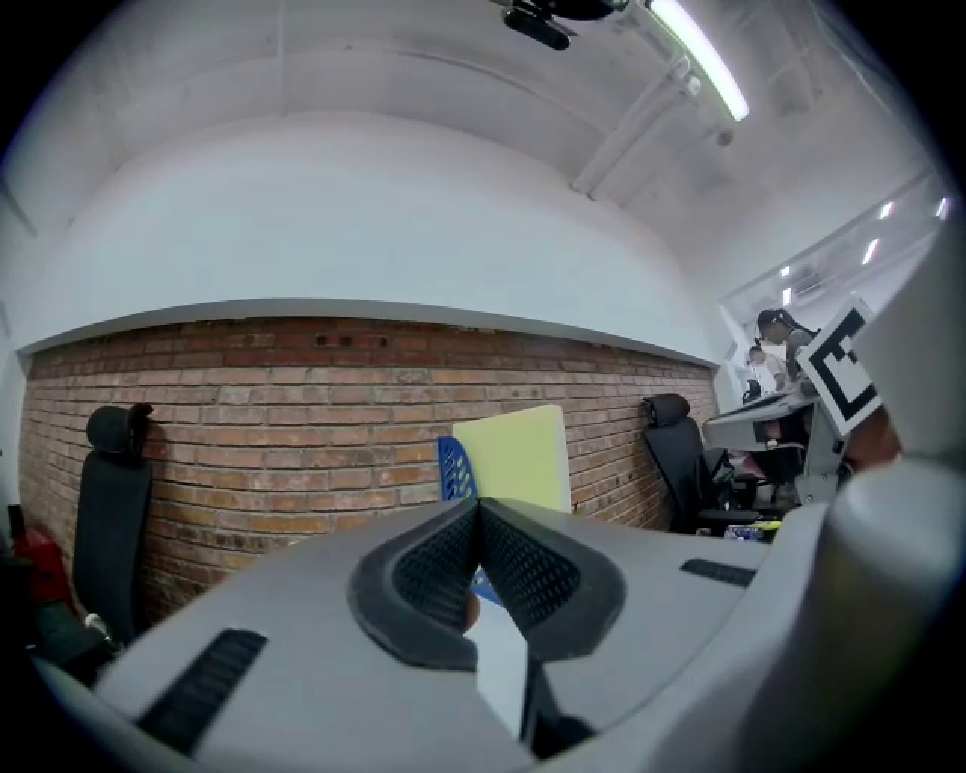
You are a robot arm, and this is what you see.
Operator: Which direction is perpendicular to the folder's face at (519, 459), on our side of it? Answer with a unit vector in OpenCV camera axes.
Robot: x=-0.78, y=-0.14, z=-0.61
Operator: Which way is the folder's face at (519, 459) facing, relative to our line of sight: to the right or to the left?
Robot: left
